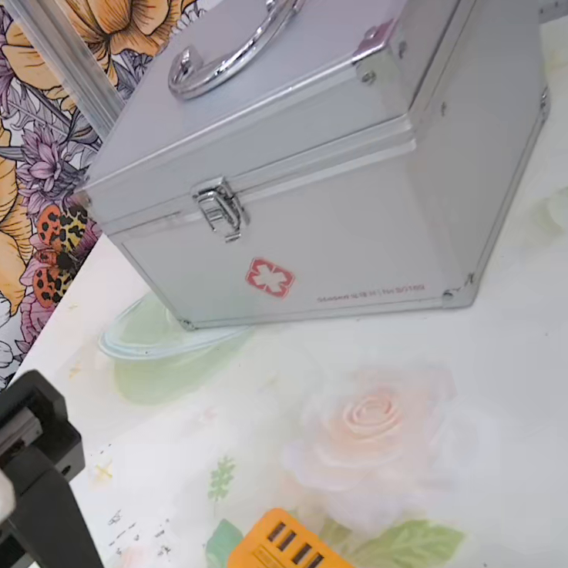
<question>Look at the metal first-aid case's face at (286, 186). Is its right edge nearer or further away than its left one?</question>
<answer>Nearer</answer>
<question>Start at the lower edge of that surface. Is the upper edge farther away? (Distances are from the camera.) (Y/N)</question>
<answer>N</answer>
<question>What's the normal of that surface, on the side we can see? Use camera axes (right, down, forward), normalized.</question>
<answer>[-0.36, 0.71, -0.61]</answer>
